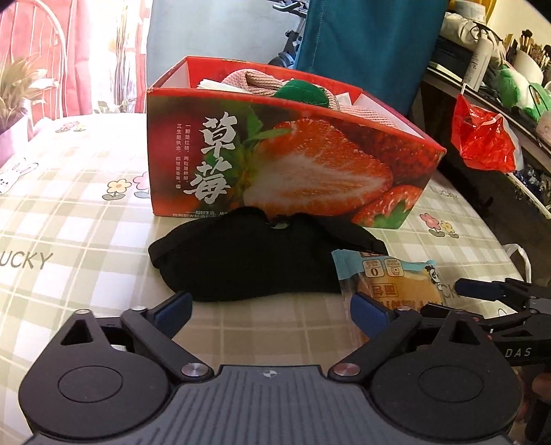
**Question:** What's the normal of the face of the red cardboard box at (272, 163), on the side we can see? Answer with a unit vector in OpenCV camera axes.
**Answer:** x=0.17, y=0.68, z=-0.72

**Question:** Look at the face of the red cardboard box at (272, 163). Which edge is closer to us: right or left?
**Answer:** the left edge

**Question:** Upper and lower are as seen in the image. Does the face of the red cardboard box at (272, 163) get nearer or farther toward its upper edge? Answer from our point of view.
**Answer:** nearer

